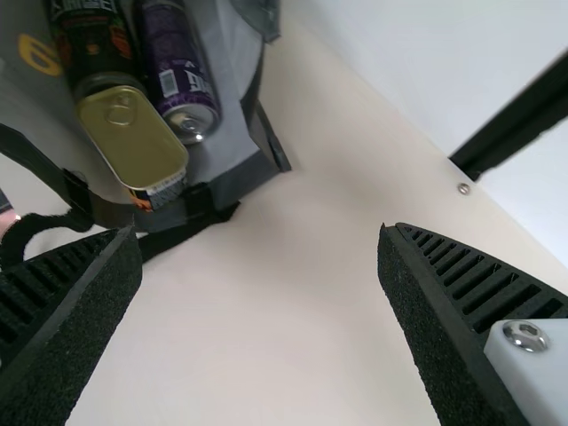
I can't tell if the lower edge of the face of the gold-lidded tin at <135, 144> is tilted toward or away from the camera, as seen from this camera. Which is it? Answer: Toward the camera
